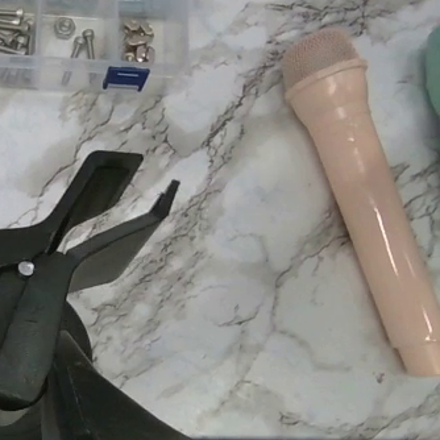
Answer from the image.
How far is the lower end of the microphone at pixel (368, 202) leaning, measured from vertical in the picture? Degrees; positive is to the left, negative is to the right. -20
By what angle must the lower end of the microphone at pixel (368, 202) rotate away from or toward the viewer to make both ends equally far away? Turn it away from the viewer by 2°
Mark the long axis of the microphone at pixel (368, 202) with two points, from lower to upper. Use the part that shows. (432, 375) and (307, 36)
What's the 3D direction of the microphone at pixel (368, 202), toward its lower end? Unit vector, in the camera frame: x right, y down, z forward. x=0.32, y=0.94, z=-0.08
